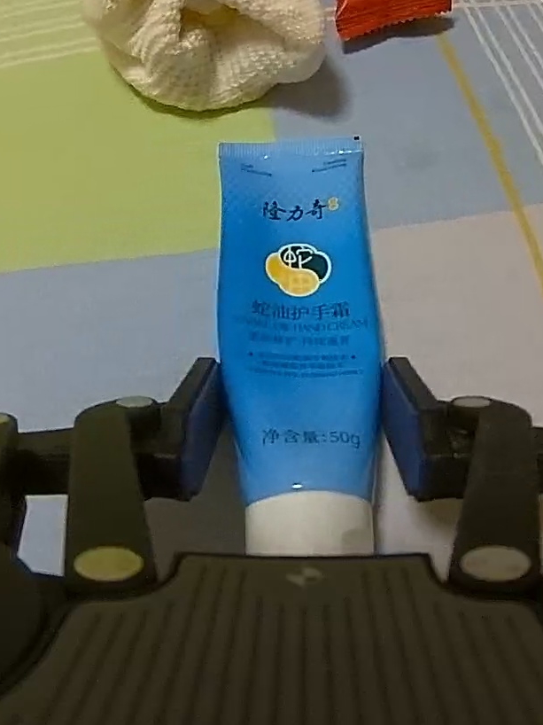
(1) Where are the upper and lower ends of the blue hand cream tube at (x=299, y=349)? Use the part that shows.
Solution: (x=282, y=138) and (x=316, y=559)
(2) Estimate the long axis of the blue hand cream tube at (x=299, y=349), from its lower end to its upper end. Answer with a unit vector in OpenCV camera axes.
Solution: (-0.05, -0.93, 0.36)
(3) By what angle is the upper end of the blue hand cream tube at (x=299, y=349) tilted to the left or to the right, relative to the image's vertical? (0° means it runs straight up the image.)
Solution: 5° left
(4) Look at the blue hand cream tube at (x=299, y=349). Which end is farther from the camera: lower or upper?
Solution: upper
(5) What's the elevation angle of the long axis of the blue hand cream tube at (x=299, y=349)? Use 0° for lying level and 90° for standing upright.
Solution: 1°
